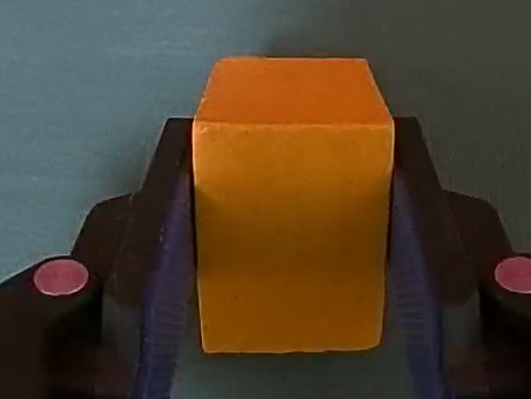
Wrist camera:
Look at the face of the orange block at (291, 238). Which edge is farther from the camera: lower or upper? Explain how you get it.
Normal (right, down, forward): x=-0.03, y=0.46, z=-0.89
Result: Lower.
